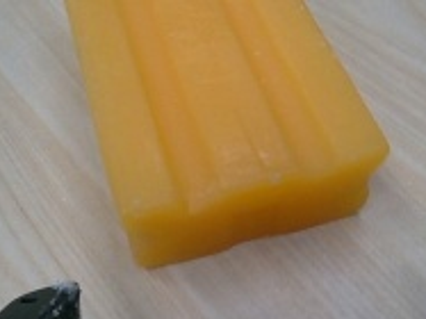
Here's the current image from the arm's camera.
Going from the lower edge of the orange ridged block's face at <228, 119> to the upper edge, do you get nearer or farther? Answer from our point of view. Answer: farther
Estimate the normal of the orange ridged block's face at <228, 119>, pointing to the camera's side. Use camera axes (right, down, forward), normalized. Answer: x=0.01, y=-0.60, z=-0.80
